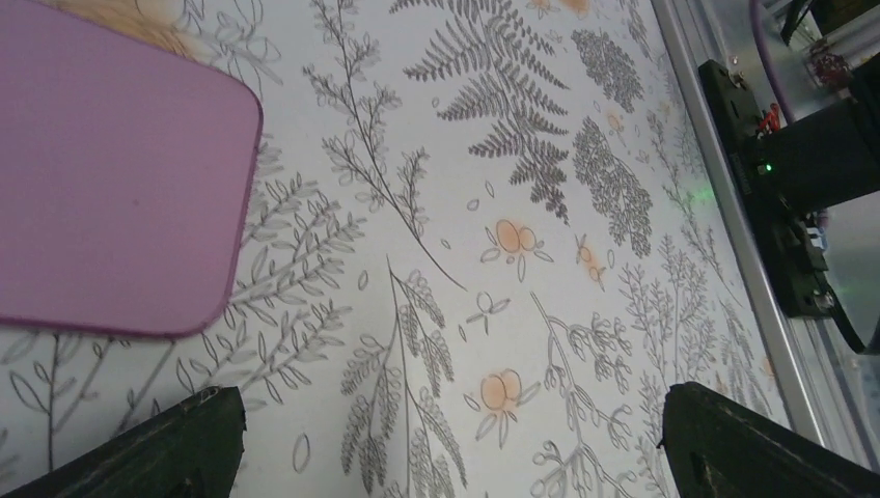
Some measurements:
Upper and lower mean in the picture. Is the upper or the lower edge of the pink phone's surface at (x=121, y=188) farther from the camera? upper
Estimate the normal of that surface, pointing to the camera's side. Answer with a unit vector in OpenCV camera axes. x=0.55, y=-0.30, z=-0.78
